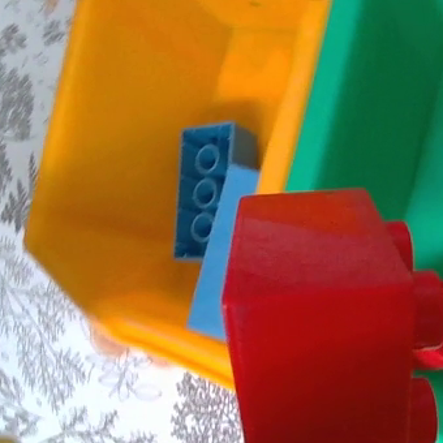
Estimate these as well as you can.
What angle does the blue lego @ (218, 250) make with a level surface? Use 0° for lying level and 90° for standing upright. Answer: 0°
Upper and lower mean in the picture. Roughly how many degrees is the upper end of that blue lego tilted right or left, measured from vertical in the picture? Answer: 13° right
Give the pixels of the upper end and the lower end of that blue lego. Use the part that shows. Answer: (238, 166) and (199, 334)
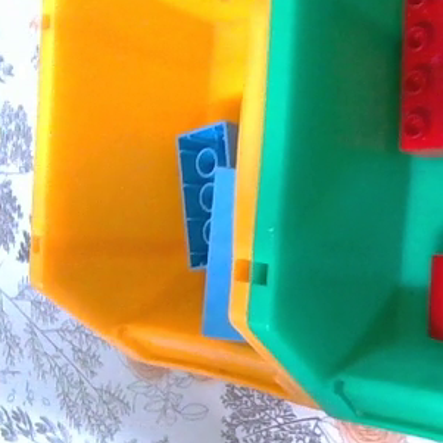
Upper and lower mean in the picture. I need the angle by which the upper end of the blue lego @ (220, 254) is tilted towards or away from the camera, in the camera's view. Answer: 4° towards the camera
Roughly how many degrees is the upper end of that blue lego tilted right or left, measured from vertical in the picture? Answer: 4° right
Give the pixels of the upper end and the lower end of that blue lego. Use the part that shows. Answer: (226, 168) and (214, 340)
